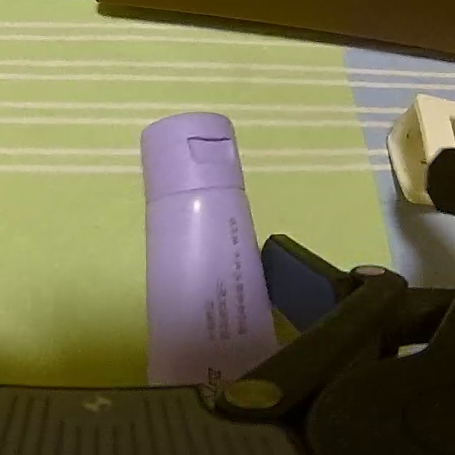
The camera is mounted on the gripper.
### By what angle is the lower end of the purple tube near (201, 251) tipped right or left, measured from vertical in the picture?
7° right.

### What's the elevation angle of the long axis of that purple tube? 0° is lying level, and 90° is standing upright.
5°.

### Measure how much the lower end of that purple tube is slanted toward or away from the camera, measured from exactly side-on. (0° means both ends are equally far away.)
16° toward.

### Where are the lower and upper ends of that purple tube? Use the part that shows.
(217, 388) and (181, 114)

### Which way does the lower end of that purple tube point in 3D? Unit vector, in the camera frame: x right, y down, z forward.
(0.16, 0.94, -0.30)

